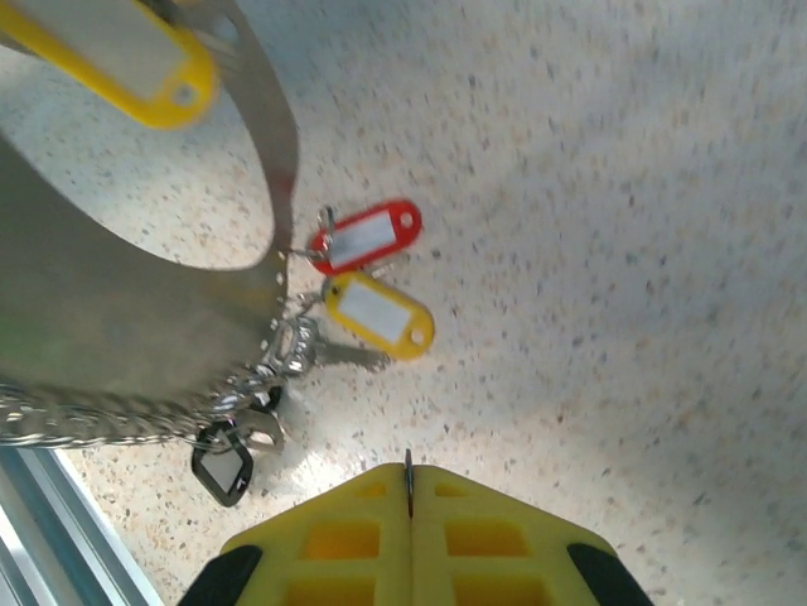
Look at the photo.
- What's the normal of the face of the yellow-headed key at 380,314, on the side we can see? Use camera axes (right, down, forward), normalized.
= [-0.32, -0.14, -0.94]
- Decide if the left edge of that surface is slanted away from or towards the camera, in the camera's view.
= away
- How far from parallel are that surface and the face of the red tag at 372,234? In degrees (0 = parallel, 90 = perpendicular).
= 2°
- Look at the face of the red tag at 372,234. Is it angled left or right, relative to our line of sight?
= left
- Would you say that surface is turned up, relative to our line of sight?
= yes
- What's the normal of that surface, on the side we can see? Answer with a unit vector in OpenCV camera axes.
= [-0.31, -0.18, -0.94]
